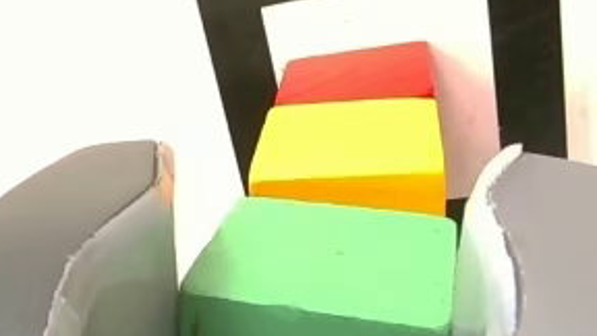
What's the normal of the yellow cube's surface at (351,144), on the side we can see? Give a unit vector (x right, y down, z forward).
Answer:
x=-0.09, y=-0.88, z=-0.48
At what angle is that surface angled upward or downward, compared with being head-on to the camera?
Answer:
63 degrees up
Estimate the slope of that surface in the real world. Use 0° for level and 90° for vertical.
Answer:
87 degrees
